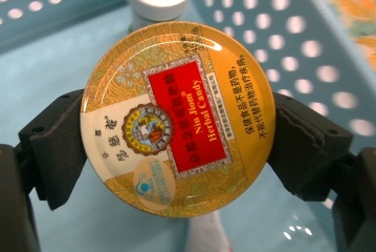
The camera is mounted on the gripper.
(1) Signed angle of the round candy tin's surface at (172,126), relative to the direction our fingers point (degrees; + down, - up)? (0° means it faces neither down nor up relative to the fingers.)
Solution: -16
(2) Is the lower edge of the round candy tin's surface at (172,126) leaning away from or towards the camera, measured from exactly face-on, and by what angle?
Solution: 1° away
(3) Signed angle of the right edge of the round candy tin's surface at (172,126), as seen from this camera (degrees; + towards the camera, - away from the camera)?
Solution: -4
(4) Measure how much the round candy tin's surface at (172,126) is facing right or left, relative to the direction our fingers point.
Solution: 1° right
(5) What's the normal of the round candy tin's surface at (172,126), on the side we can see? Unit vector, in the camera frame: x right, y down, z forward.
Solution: (0.14, 0.02, -0.99)
